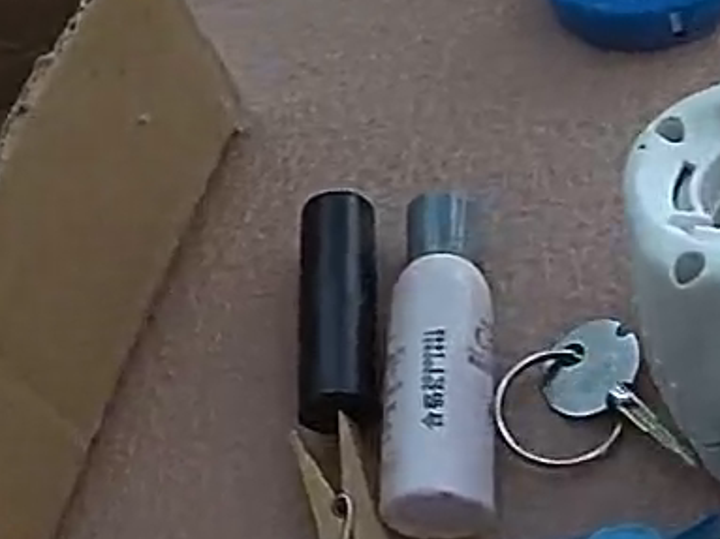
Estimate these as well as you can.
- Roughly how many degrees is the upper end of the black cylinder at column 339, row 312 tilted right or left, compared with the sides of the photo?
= 0°
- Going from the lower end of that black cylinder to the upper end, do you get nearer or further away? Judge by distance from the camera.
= further away
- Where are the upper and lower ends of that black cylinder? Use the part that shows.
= column 341, row 188 and column 340, row 436
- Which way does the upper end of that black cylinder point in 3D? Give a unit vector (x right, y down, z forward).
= x=-0.01, y=-0.80, z=0.61
